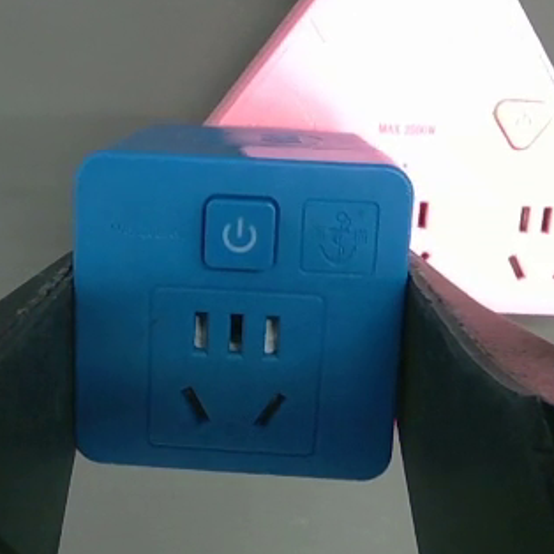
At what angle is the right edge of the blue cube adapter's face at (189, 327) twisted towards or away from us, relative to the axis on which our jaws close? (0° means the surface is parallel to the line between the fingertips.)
Towards us by 1 degree.
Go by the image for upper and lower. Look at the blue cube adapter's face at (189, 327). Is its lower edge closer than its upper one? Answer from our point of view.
No.
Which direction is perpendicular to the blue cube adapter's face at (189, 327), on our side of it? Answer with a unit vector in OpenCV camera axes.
[0.03, 0.29, -0.96]
